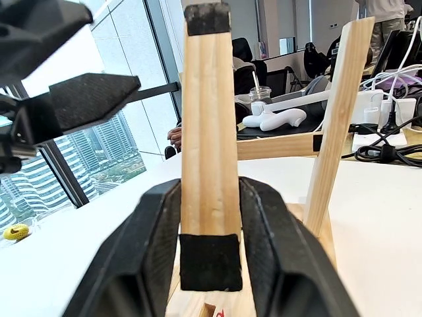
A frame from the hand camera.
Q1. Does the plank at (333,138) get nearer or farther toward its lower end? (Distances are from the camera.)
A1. Farther

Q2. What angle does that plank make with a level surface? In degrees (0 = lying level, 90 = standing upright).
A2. 75 degrees

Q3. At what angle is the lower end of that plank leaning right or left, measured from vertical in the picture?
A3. 13 degrees left

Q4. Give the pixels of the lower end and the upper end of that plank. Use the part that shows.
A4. (310,234) and (359,18)

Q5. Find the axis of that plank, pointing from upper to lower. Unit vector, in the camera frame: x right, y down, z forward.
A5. x=-0.02, y=0.96, z=0.30

